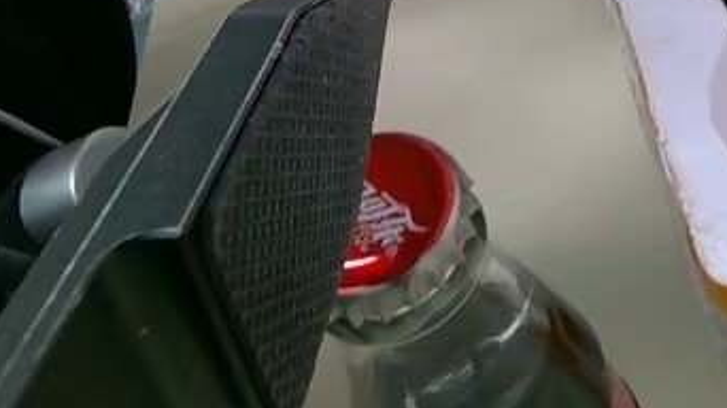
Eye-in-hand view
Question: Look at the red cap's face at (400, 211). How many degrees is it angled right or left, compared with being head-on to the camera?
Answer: 12 degrees left

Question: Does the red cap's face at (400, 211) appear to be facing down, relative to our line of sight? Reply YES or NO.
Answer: NO

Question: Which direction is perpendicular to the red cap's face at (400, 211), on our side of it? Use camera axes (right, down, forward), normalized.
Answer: (-0.21, -0.54, -0.82)

